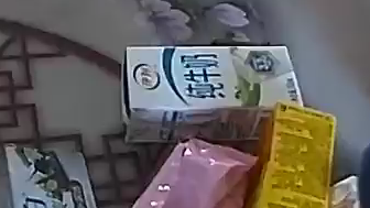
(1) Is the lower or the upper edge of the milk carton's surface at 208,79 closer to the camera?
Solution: Lower
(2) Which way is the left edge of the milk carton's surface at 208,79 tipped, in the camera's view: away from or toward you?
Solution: Toward
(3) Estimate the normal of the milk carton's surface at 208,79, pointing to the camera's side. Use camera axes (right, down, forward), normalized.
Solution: x=0.13, y=-0.61, z=-0.78
